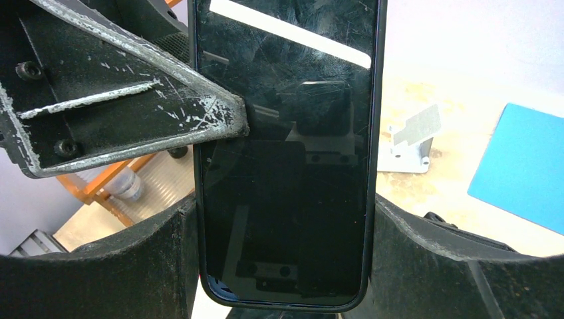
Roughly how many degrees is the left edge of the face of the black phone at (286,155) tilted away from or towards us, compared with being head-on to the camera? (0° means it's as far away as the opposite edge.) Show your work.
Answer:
Normal (right, down, forward): (-0.07, 0.22, -0.97)
Result: 3° away
